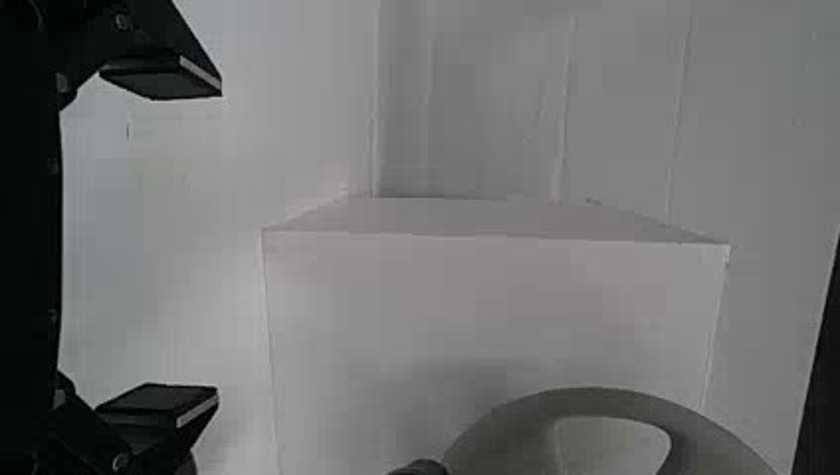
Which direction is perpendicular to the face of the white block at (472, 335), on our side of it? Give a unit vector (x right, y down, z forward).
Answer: (-0.07, 0.19, -0.98)
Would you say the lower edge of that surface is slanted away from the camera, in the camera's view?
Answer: yes
